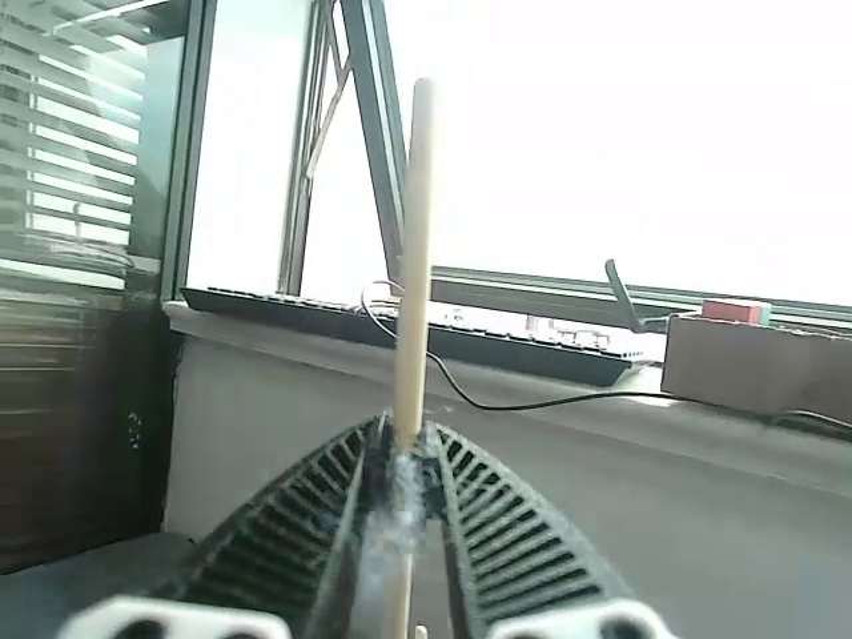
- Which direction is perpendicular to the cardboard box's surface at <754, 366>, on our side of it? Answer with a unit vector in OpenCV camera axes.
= (-0.62, 0.09, -0.78)
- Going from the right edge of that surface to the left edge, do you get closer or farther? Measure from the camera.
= Farther.
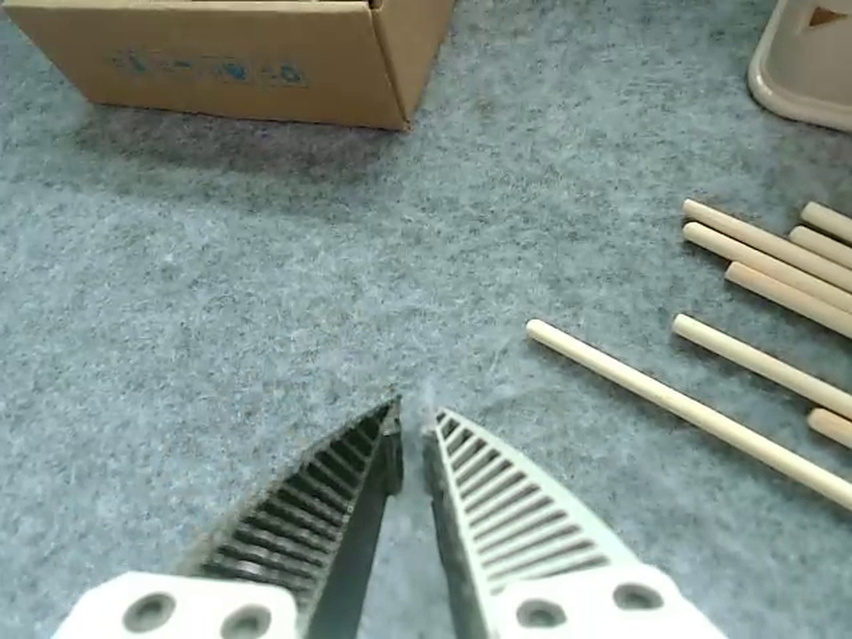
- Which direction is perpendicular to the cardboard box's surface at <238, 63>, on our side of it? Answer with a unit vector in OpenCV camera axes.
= (-0.25, 0.89, -0.39)
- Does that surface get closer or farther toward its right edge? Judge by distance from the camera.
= Closer.
